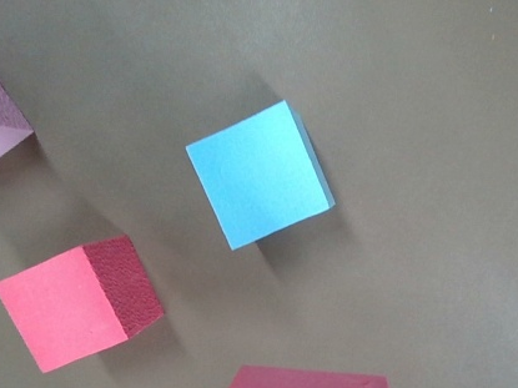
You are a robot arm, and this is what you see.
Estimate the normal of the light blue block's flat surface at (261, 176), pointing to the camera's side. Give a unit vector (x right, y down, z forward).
(-0.19, 0.03, -0.98)
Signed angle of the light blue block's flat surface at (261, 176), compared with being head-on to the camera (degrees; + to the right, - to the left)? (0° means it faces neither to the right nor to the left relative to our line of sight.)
-11
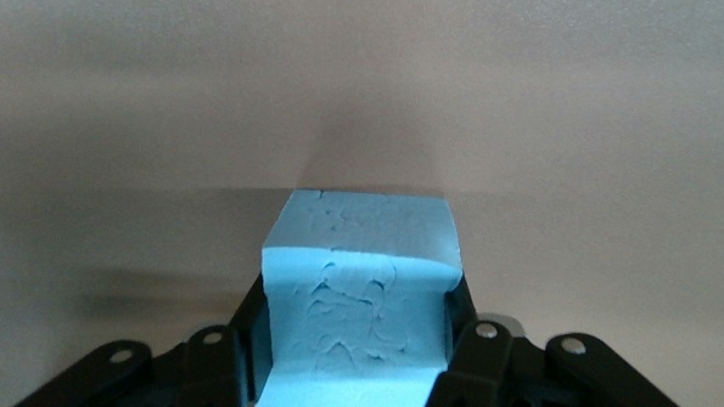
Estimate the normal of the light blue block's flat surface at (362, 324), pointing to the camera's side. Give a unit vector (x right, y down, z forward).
(-0.06, 0.21, -0.98)
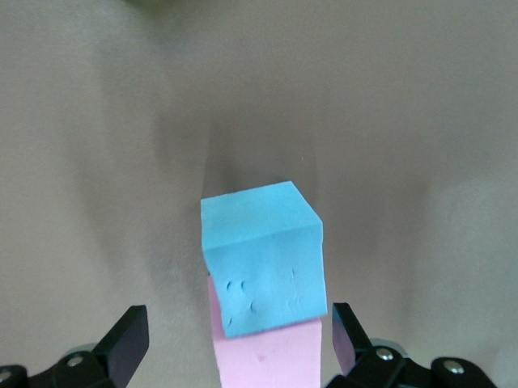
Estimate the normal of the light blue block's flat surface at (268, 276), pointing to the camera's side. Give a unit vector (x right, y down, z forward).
(0.16, 0.35, -0.92)
